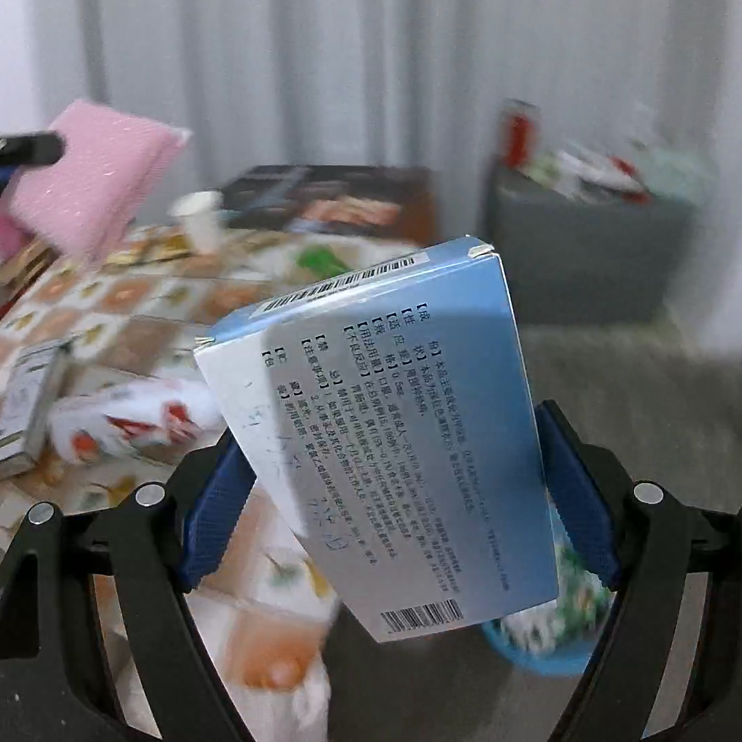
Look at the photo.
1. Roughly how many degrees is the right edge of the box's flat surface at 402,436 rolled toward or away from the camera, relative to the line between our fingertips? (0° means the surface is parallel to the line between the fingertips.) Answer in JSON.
{"direction": "away", "degrees": 3}
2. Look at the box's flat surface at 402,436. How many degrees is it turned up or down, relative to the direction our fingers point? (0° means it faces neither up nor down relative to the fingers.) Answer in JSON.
{"direction": "up", "degrees": 1}
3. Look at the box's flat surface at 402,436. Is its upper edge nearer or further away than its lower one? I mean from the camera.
nearer
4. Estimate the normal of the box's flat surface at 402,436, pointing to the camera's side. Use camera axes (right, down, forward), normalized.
x=-0.02, y=0.39, z=-0.92
